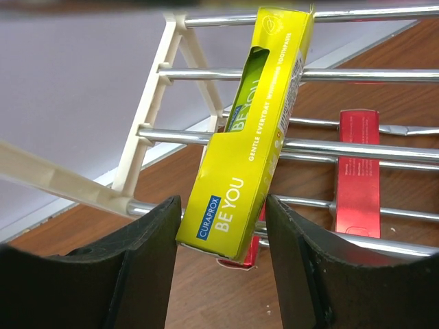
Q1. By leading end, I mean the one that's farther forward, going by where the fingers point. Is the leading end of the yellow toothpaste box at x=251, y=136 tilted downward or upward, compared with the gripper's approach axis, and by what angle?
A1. up by 24 deg

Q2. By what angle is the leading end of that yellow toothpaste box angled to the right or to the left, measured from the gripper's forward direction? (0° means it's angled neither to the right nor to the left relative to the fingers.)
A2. right by 21 deg

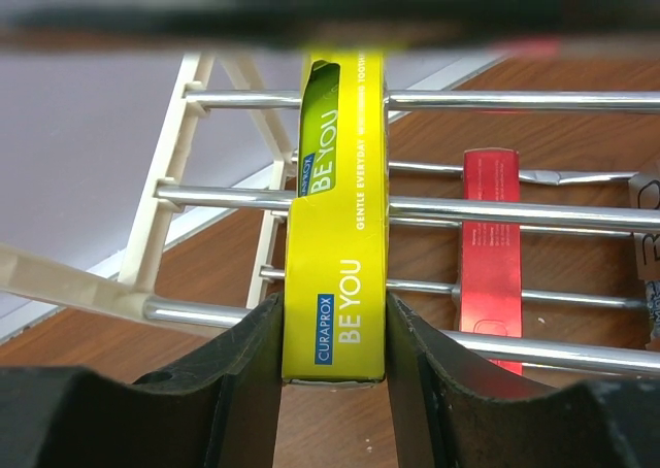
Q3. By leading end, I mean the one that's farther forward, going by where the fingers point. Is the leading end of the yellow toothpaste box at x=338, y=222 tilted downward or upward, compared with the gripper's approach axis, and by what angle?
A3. up by 19 deg

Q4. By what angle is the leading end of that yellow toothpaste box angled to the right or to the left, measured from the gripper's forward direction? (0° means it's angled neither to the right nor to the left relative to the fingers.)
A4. right by 1 deg

